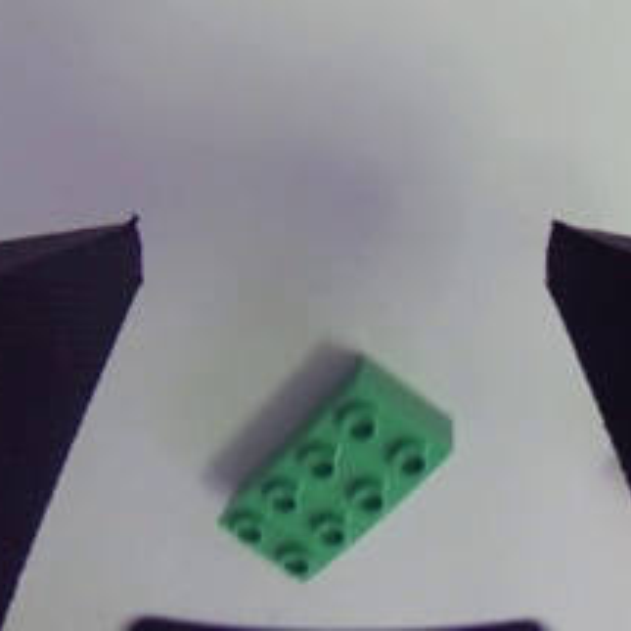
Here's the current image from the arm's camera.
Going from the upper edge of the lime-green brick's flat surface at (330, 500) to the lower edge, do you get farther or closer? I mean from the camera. farther
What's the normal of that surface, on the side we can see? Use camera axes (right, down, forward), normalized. (-0.18, 0.19, -0.97)
